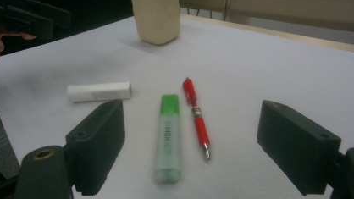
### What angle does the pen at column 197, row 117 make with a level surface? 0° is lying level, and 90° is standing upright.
1 degree

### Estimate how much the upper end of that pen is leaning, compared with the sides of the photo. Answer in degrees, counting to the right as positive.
-17

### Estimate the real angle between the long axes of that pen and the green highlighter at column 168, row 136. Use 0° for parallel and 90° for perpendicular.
6 degrees

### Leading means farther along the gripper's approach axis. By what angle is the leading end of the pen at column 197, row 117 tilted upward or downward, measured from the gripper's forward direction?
up by 20 degrees

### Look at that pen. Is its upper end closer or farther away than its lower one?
farther away

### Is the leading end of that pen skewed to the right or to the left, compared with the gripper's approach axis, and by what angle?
left by 7 degrees

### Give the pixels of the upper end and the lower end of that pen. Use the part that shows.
column 185, row 78 and column 210, row 159

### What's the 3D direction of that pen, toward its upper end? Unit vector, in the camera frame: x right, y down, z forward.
(-0.12, -0.62, 0.78)

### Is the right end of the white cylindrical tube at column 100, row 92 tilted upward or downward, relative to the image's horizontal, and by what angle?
up by 3 degrees

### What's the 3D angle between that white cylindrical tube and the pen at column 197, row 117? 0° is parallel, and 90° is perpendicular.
87 degrees

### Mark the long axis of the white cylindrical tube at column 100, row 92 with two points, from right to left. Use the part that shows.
column 131, row 90 and column 67, row 93

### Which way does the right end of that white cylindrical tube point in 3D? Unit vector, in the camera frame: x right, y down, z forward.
(1.00, -0.05, 0.06)

